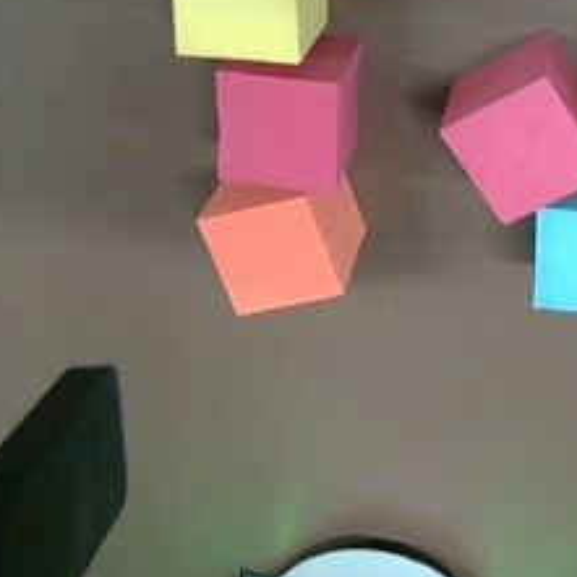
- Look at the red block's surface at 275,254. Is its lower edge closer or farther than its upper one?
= Farther.
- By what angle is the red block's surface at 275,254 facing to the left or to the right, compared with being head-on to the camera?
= Left by 18°.
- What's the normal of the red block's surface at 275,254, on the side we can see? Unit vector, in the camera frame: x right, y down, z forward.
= [-0.24, 0.56, -0.79]
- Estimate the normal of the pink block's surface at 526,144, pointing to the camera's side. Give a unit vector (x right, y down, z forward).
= [-0.27, 0.56, -0.79]
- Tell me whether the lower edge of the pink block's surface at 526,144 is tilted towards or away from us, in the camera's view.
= Away.
